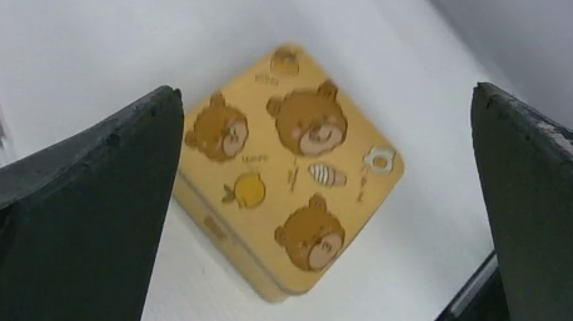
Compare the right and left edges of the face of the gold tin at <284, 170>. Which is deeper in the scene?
The right edge.

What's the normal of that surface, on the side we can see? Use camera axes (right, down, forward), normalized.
(0.35, -0.34, -0.87)

